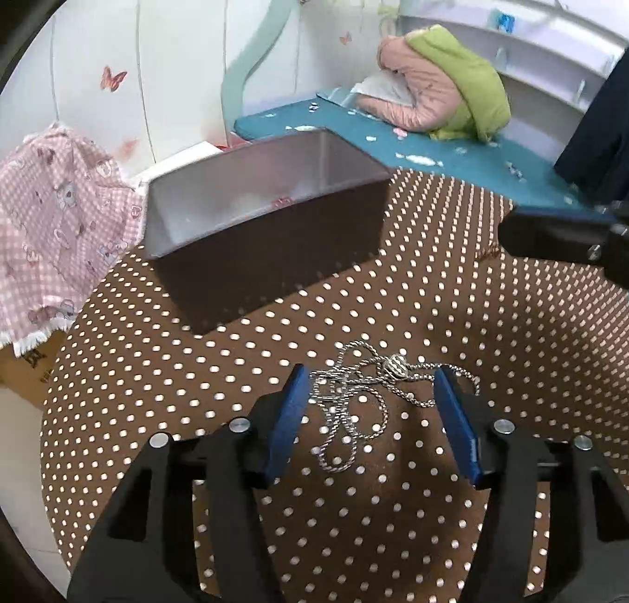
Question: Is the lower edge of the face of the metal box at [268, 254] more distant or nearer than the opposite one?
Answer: More distant.

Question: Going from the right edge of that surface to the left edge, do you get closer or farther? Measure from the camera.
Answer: Closer.

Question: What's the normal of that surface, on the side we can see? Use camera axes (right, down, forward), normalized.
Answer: (0.47, 0.70, -0.54)

